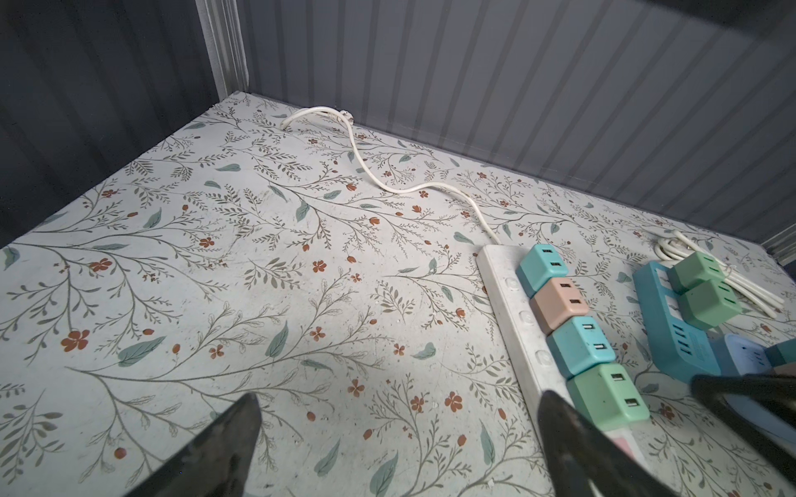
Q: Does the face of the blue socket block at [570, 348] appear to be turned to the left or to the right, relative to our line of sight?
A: left
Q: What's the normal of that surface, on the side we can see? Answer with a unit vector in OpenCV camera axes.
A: x=-0.96, y=-0.09, z=-0.26
